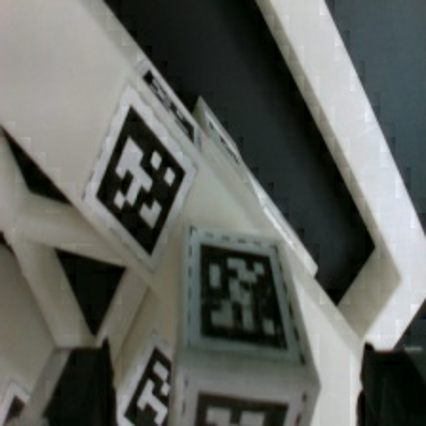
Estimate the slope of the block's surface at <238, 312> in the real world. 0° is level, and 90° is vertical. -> 77 degrees
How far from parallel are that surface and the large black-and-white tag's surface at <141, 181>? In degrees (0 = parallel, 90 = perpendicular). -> 77 degrees
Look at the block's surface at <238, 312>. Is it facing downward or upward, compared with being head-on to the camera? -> upward
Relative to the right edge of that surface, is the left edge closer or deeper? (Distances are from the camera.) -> closer
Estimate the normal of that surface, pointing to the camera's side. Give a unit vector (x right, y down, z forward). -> [0.14, -0.84, -0.52]
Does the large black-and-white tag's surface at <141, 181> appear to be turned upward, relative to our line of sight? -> no
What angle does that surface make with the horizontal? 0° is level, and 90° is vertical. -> 3 degrees
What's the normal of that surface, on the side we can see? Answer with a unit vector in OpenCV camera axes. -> [0.06, 0.32, -0.94]
